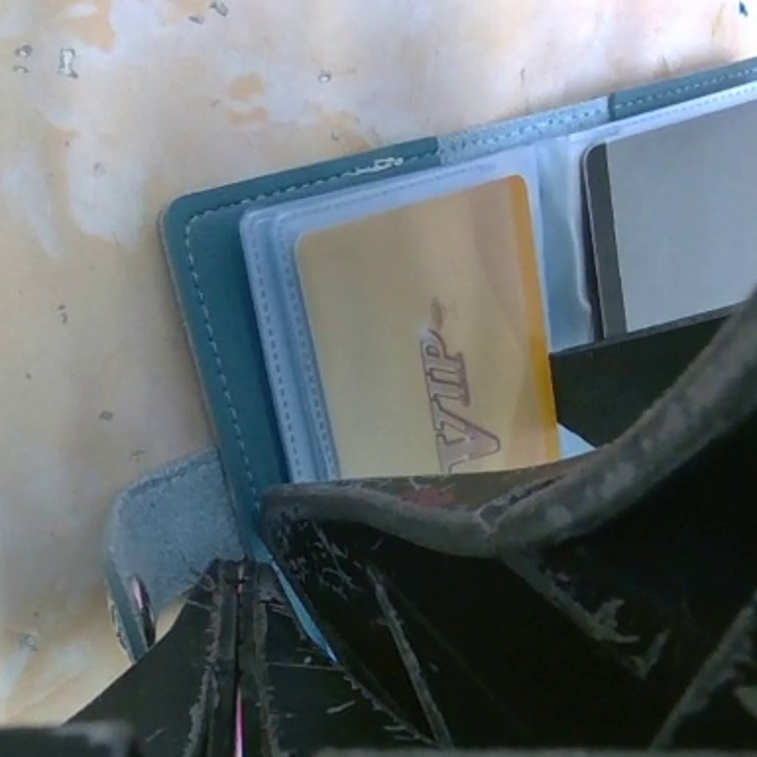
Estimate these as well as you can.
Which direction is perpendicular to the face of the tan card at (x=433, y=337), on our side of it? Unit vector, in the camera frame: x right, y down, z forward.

(0.56, 0.04, -0.83)

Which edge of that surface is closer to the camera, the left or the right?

Left

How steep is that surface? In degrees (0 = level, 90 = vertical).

3°

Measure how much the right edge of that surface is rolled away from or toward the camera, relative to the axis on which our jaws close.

25° away

